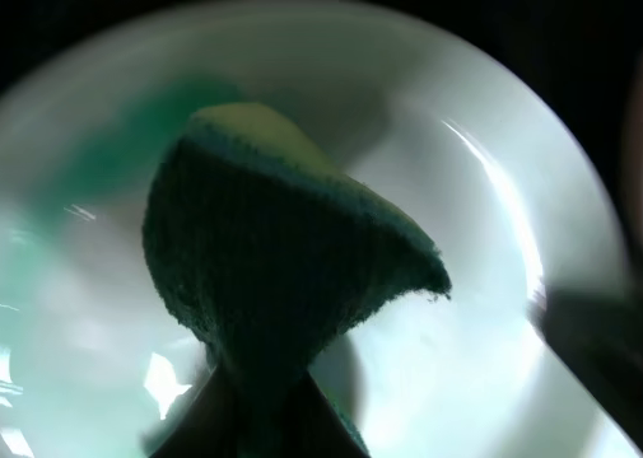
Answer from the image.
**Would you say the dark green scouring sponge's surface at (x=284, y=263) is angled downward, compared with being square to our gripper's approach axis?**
no

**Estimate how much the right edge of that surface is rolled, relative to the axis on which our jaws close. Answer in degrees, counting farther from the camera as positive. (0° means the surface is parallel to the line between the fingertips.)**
-6

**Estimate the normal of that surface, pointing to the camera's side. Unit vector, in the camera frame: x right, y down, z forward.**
(0.03, 0.06, -1.00)

